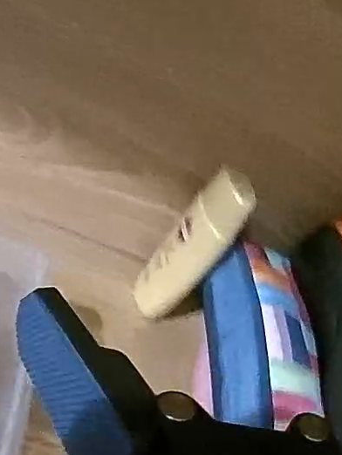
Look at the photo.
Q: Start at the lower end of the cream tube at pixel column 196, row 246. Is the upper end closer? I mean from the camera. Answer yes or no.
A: yes
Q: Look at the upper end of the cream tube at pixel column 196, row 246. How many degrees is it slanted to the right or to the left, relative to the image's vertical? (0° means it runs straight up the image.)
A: right by 37°
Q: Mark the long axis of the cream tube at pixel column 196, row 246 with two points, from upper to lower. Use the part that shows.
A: column 245, row 175 and column 141, row 314
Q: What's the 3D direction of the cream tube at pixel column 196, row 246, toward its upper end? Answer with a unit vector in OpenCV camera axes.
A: x=0.53, y=-0.71, z=-0.47
